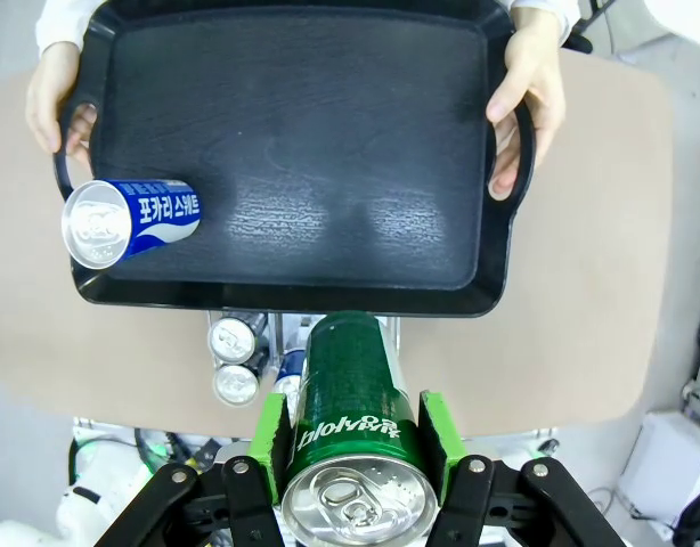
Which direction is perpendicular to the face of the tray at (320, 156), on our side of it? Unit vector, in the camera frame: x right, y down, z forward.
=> x=0.03, y=0.20, z=-0.98
